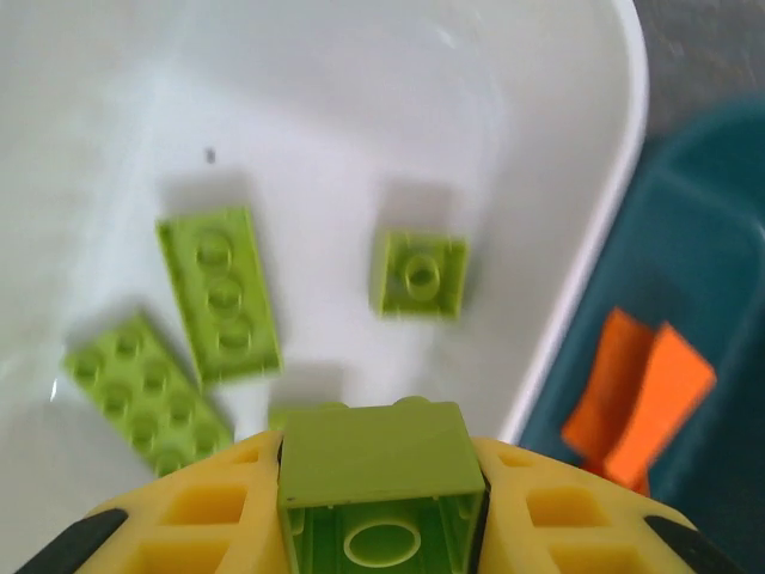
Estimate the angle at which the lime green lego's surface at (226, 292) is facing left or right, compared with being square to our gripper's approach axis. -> 15° right
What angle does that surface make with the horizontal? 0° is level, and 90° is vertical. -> 2°
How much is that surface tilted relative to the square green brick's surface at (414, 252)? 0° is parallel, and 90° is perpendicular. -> 4°
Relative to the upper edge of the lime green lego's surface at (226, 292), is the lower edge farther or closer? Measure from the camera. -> farther
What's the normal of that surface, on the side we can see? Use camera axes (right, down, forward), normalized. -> [0.24, 0.24, -0.94]
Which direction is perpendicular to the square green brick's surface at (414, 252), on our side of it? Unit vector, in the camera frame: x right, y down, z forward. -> [0.18, 0.29, -0.94]
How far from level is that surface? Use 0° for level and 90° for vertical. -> 5°
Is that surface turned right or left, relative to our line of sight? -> right
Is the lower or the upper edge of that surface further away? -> the lower edge
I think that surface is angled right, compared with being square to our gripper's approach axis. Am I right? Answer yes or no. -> yes
